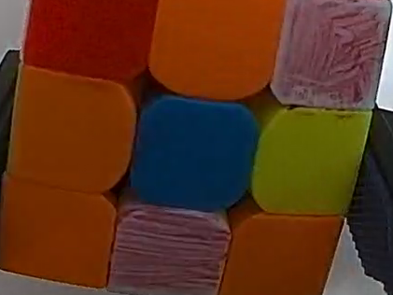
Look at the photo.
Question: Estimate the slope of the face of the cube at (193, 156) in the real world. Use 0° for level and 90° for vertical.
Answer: 10 degrees

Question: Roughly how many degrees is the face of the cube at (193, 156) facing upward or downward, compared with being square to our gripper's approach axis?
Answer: up by 19 degrees

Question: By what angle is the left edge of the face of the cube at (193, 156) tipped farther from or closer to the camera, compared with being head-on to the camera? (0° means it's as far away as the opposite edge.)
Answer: closer by 3 degrees

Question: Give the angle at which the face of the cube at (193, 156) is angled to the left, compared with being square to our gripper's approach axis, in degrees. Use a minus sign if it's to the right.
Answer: 0

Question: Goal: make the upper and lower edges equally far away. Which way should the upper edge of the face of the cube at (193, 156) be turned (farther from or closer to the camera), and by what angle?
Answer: turn it farther from the camera by 20 degrees

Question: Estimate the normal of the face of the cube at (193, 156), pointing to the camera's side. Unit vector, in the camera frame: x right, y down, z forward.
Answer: (0.05, 0.33, -0.94)

